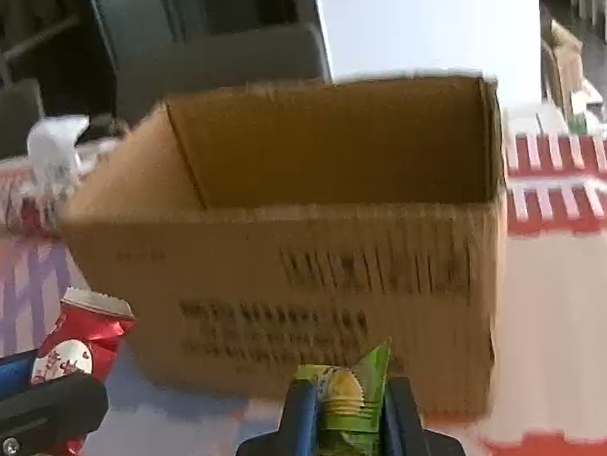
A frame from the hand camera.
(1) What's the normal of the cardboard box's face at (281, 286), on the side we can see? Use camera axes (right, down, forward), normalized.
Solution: [-0.27, 0.63, -0.73]
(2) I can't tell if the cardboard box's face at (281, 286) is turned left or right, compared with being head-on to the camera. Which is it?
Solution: left
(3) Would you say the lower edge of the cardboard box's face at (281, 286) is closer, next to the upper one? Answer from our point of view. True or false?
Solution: false
